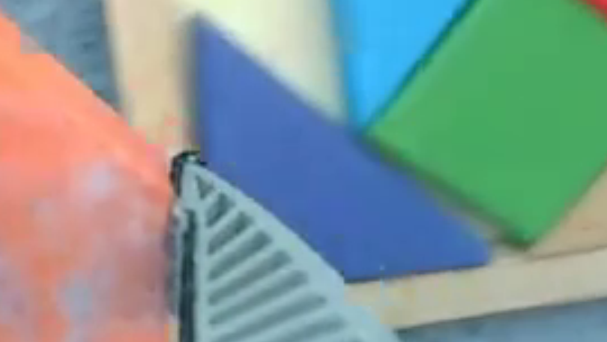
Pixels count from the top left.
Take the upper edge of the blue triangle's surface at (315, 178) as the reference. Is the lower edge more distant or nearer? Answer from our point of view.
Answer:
more distant
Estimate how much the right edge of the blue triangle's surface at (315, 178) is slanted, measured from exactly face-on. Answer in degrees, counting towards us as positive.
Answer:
-13
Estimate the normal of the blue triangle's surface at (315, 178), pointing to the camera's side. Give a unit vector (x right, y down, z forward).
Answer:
[0.20, 0.40, -0.90]
